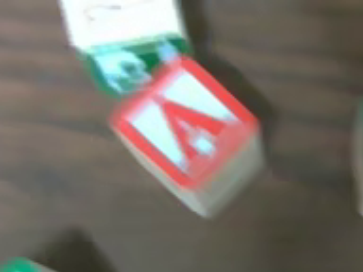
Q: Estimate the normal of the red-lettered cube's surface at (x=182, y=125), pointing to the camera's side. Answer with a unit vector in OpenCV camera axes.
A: [-0.16, -0.34, -0.93]
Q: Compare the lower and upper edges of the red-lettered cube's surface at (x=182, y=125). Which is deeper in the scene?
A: upper
